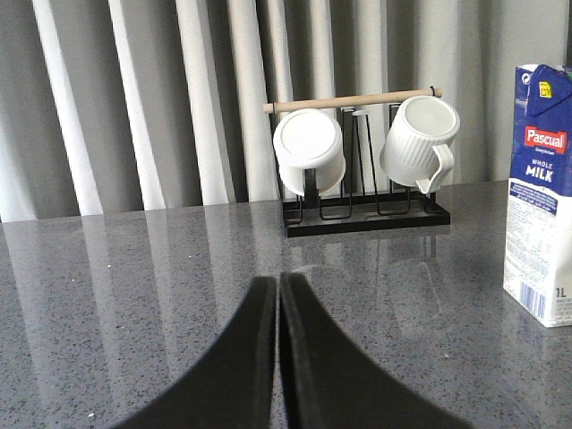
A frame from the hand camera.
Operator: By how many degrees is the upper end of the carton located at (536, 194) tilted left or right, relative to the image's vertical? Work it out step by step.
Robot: Ends: upper (539, 64); lower (533, 324)
Result: right by 1°
